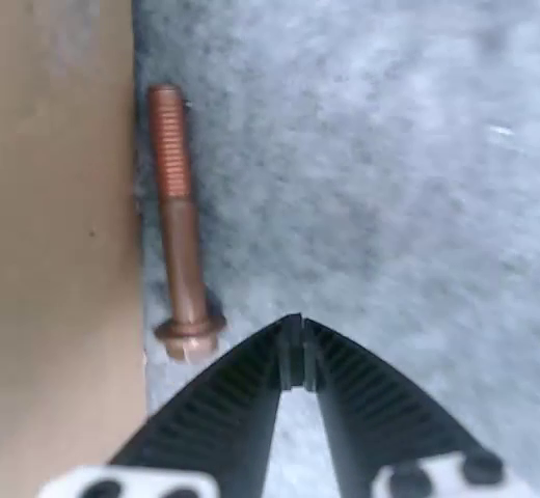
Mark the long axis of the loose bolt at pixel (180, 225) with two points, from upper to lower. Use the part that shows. (160, 85) and (198, 357)
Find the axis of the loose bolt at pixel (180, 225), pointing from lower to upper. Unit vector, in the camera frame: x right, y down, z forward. x=-0.09, y=-0.96, z=-0.25
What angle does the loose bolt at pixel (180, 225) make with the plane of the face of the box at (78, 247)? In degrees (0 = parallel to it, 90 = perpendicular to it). 12 deg.
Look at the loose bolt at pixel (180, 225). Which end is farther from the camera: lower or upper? Lower.
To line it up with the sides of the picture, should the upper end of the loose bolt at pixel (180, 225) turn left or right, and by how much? Turn it right by 8 deg.
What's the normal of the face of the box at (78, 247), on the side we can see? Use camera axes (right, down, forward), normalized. x=0.97, y=0.18, z=-0.18
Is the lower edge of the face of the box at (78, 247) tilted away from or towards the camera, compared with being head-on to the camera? Away.
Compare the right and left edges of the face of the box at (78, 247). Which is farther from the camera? Right.
